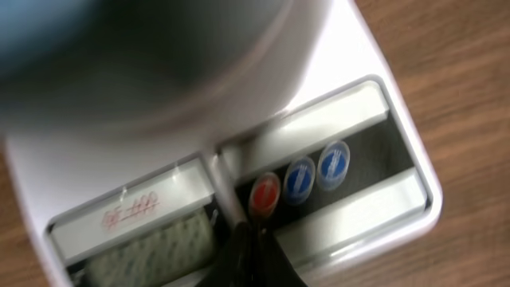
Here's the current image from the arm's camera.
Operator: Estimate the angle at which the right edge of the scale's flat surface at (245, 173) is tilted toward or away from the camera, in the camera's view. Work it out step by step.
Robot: Normal (right, down, forward): [-0.03, -0.01, -1.00]
Result: toward by 4°
